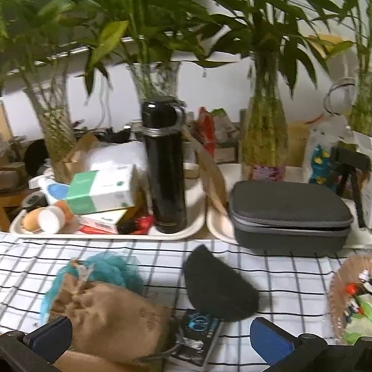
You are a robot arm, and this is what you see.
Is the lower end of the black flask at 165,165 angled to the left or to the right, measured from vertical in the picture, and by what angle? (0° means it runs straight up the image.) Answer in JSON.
{"direction": "right", "degrees": 5}
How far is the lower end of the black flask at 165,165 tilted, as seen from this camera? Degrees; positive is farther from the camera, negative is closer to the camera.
27
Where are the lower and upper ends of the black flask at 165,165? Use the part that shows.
171,233 and 159,97
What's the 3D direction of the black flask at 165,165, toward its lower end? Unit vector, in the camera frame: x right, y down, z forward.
(0.03, 0.86, 0.50)
